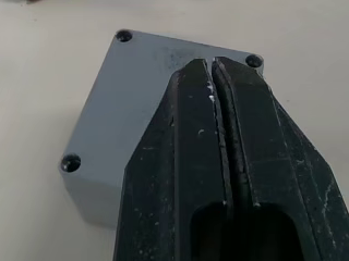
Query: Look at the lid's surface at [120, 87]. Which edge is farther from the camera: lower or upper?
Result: Upper.
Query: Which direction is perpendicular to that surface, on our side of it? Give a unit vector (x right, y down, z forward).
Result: (-0.04, -0.50, -0.86)
